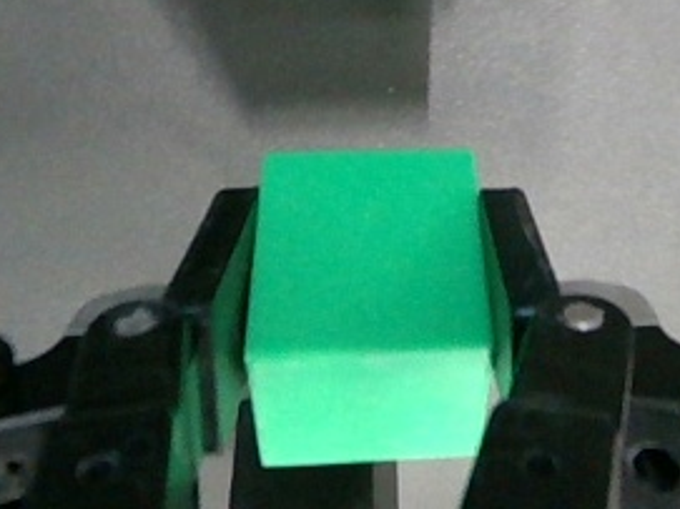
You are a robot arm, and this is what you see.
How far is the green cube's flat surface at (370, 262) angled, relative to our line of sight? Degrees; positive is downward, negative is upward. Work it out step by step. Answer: Normal (right, down, forward): (-0.02, -0.53, -0.85)
Result: -32
